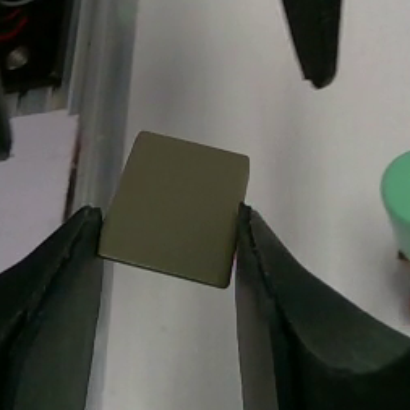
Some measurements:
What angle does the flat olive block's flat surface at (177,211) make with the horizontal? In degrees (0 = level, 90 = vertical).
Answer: 32 deg
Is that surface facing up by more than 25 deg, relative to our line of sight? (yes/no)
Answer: yes
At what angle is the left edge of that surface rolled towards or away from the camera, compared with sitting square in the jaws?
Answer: 7 deg towards
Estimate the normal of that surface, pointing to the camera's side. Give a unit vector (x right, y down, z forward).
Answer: x=0.13, y=-0.60, z=-0.79
